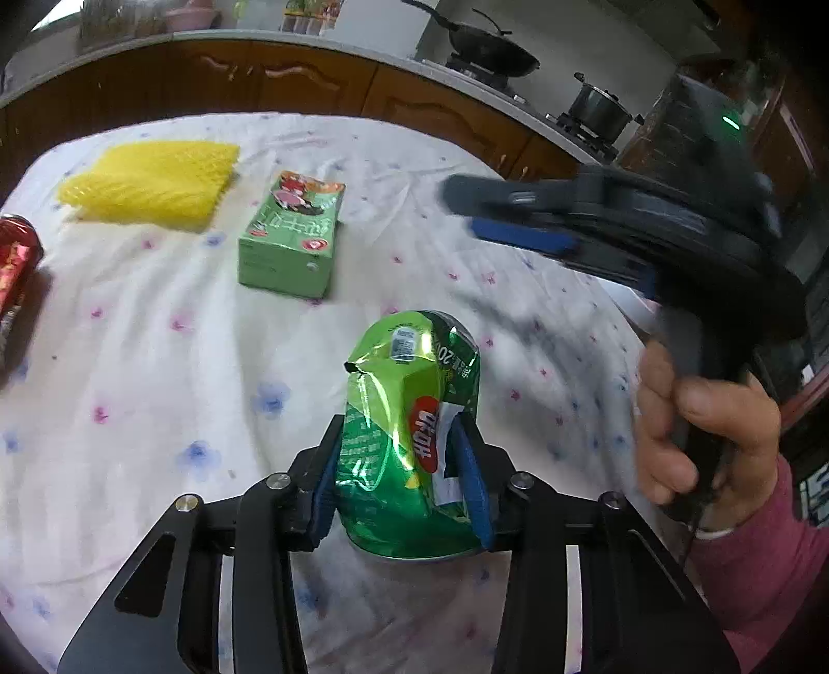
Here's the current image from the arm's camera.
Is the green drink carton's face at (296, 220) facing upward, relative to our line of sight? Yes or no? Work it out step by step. Normal (right, down, forward): x=0.37, y=-0.59, z=-0.71
Result: Yes.
